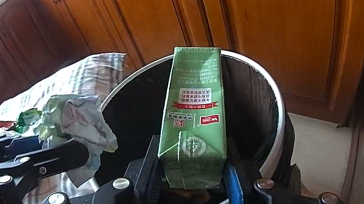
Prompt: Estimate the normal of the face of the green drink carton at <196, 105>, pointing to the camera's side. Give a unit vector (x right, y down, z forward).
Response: x=-0.06, y=-0.62, z=-0.78

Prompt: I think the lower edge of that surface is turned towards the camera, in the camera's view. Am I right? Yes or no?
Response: Yes

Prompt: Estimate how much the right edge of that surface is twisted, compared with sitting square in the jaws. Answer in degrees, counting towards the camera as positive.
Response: 2

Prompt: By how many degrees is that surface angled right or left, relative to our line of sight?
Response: Left by 1 deg

